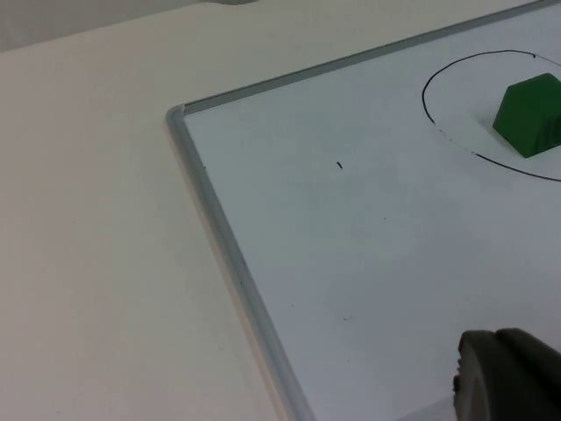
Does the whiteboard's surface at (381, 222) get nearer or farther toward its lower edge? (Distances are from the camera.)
Nearer.
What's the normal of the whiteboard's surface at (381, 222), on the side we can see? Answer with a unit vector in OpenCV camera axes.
[-0.05, -0.64, -0.77]
